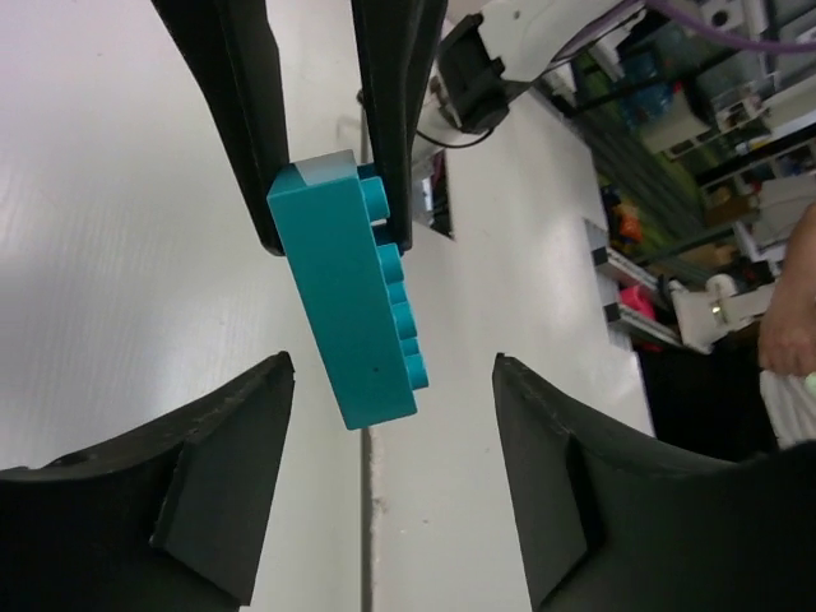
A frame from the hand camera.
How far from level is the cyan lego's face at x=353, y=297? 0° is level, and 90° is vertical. 60 degrees
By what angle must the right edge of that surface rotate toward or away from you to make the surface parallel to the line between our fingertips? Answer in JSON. {"turn": "toward", "degrees": 6}
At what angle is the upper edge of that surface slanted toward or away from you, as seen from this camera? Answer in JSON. {"direction": "toward", "degrees": 27}
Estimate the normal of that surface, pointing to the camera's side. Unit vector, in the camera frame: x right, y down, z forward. x=0.10, y=0.46, z=-0.88
